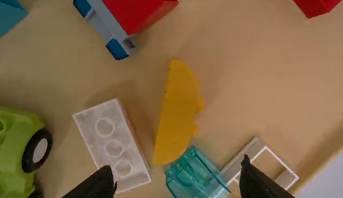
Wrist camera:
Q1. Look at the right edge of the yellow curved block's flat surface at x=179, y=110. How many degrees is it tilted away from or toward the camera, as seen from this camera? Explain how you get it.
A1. Normal (right, down, forward): (0.08, 0.11, -0.99)
Result: Away by 7 degrees.

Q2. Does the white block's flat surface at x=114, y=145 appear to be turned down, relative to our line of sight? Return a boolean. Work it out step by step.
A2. Normal (right, down, forward): (0.08, 0.10, -0.99)
Result: True

